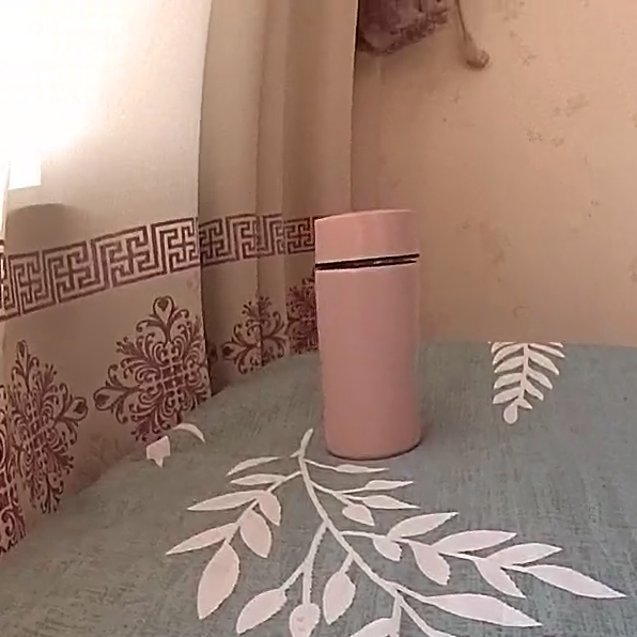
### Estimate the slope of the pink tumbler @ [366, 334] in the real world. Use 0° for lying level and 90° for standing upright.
88 degrees

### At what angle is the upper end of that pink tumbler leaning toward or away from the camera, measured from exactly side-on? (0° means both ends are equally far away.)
12 degrees toward

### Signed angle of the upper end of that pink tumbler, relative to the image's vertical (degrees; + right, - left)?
-1

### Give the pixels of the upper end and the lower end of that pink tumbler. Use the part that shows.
[365, 210] and [371, 458]

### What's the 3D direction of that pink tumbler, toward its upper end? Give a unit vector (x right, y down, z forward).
x=-0.08, y=-0.98, z=-0.17

